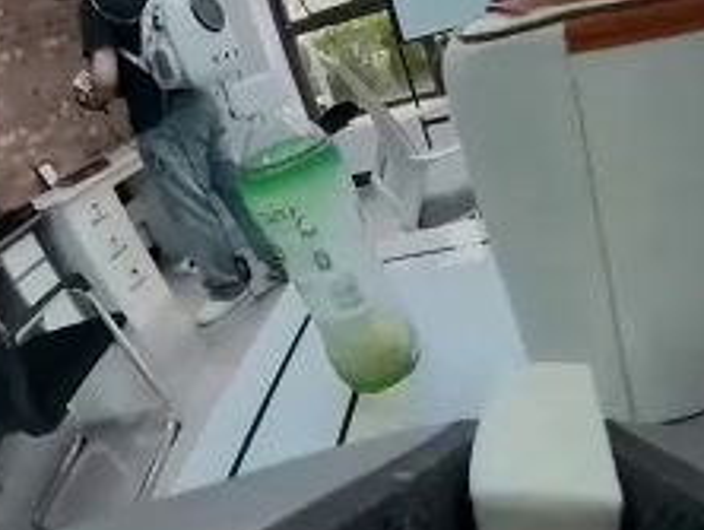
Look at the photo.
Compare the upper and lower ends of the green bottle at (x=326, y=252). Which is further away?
Lower
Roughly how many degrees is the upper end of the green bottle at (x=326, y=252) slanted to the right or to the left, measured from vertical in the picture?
24 degrees left
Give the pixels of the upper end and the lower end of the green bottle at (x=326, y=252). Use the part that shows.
(x=269, y=113) and (x=391, y=385)
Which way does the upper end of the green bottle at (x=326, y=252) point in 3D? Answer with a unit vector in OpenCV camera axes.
(-0.37, -0.84, -0.41)
